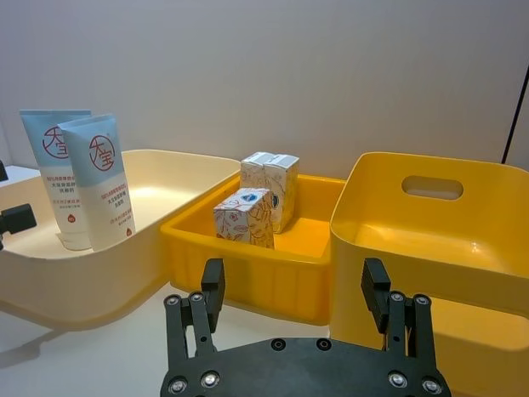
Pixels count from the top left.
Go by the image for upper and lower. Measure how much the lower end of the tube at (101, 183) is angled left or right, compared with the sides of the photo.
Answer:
right by 16 deg
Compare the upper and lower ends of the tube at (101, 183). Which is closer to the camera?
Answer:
the upper end
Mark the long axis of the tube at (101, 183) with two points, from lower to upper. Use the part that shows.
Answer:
(119, 245) and (82, 118)
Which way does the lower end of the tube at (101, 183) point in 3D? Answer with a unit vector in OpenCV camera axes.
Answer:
(0.11, 0.94, 0.33)
